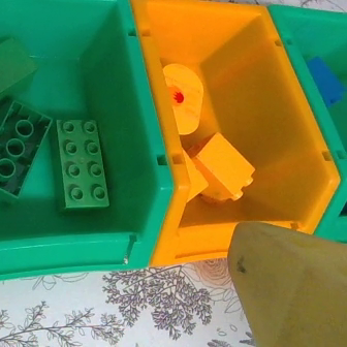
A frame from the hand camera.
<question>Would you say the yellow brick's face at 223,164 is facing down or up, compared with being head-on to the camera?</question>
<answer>up</answer>
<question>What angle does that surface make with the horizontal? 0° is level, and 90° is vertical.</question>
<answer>2 deg</answer>
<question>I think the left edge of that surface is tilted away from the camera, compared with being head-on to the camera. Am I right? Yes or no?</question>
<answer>no</answer>
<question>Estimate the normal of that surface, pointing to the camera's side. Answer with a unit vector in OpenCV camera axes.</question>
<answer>(0.50, -0.26, -0.83)</answer>
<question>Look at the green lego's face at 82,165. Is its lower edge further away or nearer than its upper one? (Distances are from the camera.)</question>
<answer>nearer</answer>
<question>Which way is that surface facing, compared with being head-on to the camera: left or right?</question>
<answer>right</answer>
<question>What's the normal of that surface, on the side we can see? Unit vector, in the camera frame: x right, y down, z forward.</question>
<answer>(0.47, -0.26, -0.84)</answer>
